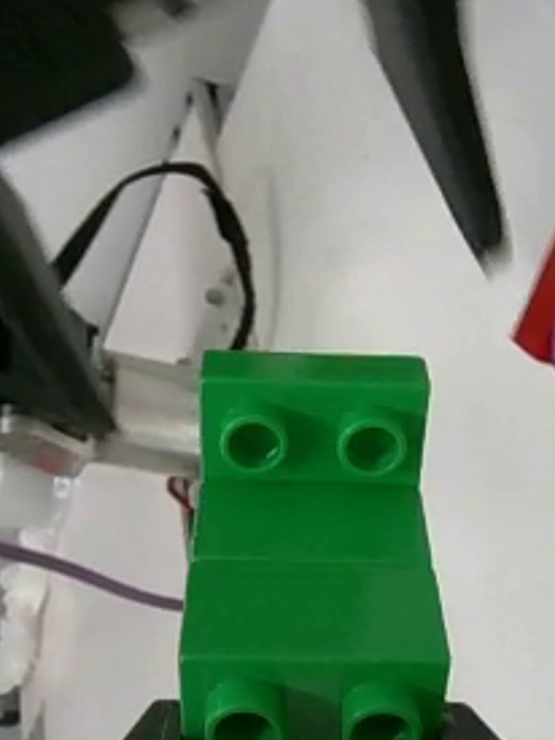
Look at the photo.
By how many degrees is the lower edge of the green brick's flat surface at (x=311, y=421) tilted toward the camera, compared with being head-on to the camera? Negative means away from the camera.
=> -20
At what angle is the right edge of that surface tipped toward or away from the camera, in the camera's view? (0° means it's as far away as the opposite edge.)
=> Away by 3 degrees.
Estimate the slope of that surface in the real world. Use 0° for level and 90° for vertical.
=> 74 degrees.
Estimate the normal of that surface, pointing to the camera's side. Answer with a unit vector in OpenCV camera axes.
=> [0.02, 0.29, -0.96]
